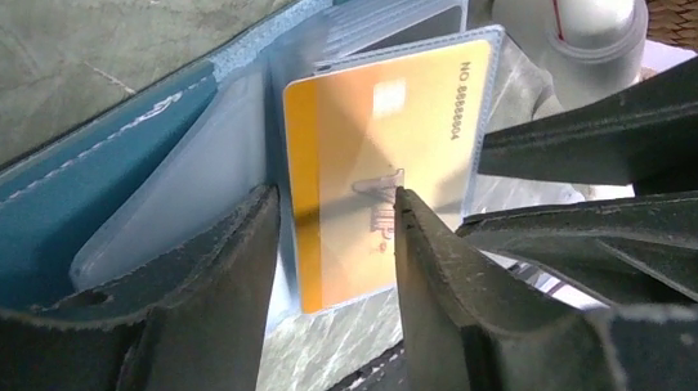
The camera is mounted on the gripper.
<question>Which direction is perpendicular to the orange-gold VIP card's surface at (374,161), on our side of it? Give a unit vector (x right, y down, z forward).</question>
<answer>[0.37, 0.64, -0.67]</answer>
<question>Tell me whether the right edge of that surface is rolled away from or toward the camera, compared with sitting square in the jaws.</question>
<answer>away</answer>
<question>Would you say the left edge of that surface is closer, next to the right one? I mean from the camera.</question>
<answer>yes</answer>
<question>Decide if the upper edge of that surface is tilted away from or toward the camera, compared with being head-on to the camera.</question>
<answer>toward</answer>
